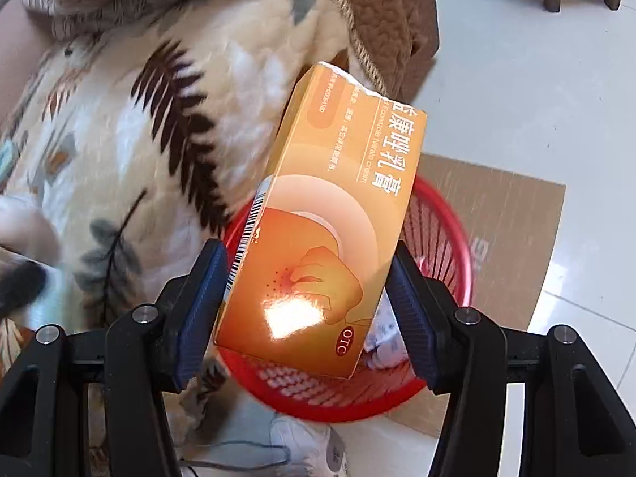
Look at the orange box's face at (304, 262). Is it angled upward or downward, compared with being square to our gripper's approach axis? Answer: Up
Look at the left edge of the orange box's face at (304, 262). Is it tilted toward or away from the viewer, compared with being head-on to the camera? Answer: Toward
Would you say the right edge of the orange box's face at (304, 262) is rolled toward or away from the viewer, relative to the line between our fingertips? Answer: Away
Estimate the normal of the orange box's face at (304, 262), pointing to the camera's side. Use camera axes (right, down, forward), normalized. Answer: x=0.20, y=-0.05, z=-0.98
